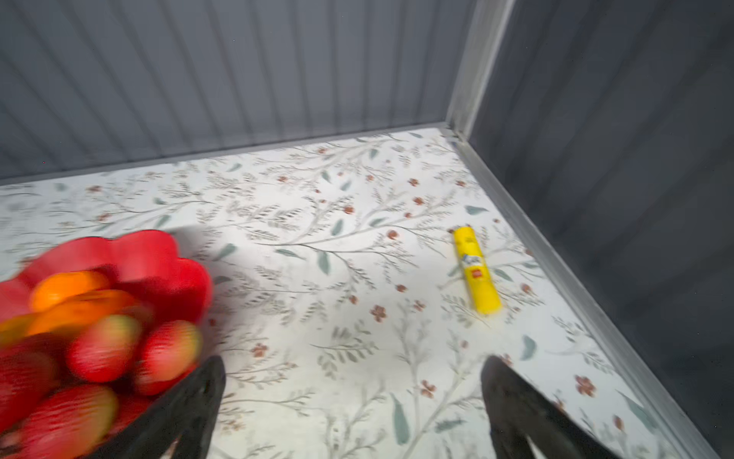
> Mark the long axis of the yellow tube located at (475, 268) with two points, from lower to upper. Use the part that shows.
(490, 313) and (461, 227)
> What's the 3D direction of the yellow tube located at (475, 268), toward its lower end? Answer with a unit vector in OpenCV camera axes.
(0.05, 0.79, -0.61)
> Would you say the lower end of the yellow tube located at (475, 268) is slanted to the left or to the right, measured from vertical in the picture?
To the right.
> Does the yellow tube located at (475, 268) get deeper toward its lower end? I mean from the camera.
No.
